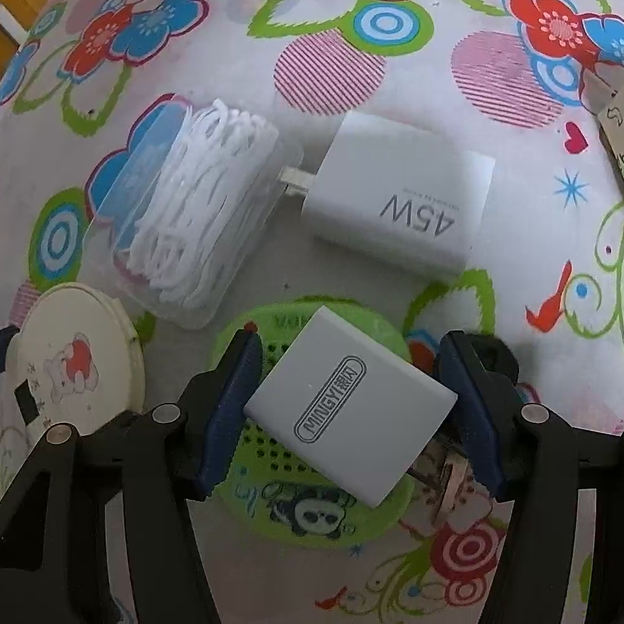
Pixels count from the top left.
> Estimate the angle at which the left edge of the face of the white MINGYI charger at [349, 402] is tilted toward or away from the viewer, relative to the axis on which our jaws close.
away from the viewer by 5°
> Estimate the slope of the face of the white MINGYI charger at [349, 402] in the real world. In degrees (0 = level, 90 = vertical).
4°
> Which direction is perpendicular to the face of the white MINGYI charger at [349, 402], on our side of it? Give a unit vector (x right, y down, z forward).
(-0.17, -0.18, -0.97)
